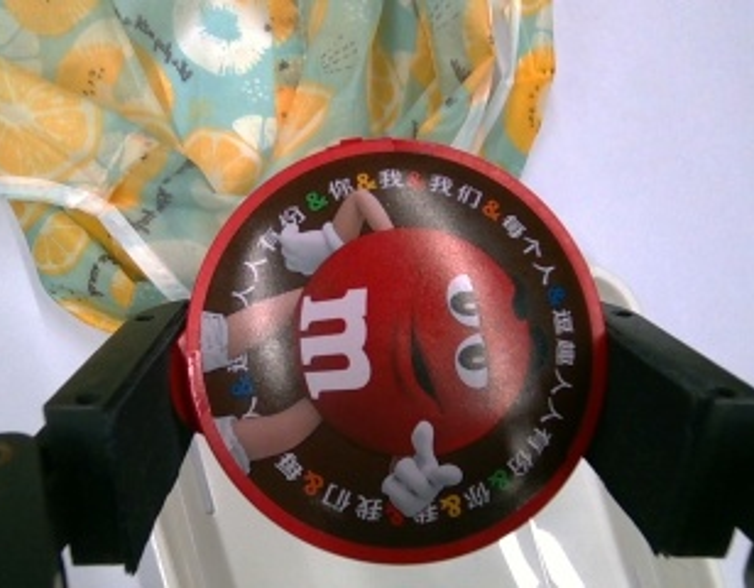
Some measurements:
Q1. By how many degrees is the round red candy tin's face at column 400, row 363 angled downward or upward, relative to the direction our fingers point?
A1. upward by 20°

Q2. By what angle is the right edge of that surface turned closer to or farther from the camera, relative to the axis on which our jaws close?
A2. closer to the camera by 1°

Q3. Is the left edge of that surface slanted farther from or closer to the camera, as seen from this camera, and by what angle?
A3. closer to the camera by 7°

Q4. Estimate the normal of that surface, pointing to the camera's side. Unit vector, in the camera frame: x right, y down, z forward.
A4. (0.08, -0.03, -1.00)

